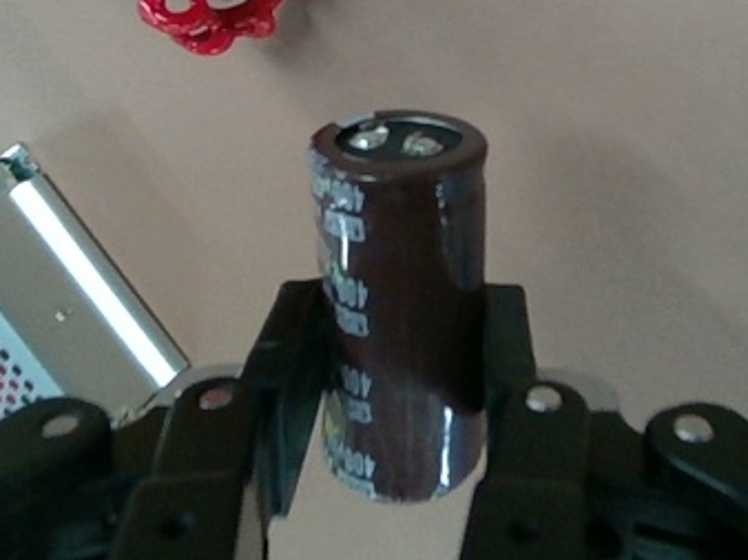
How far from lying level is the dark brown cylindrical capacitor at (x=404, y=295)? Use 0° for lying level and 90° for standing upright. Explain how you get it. Ends: upper (x=395, y=110); lower (x=414, y=503)
Axis, lower to upper (right, down, forward): (-0.06, -0.88, -0.46)
Up: (-0.40, 0.48, -0.79)
Result: 2 deg.
